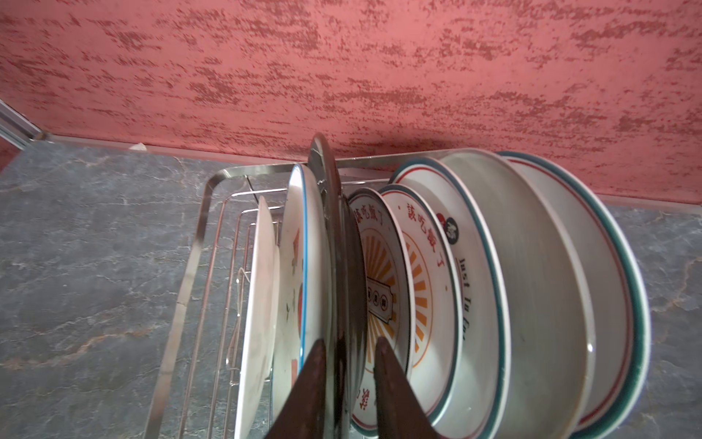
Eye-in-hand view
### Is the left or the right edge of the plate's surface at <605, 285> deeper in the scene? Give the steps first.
Normal (right, down, forward): (-0.96, -0.03, -0.26)
Result: left

